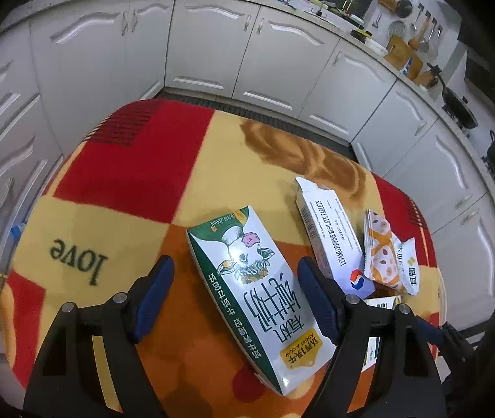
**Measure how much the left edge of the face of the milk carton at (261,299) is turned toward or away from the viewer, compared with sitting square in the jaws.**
9° toward the viewer.

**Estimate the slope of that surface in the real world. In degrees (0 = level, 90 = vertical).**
3°.

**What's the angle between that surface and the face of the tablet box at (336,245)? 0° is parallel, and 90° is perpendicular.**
4°.

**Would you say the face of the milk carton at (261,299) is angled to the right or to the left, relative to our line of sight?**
To the right.

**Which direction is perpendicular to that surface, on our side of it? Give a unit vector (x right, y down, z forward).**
[0.23, -0.50, -0.84]

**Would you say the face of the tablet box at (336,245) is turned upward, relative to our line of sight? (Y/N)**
Y

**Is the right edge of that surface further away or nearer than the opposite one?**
Further away.

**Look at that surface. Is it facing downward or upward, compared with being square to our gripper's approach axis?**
Upward.

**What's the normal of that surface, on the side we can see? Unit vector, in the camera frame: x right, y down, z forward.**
[0.28, -0.46, -0.85]

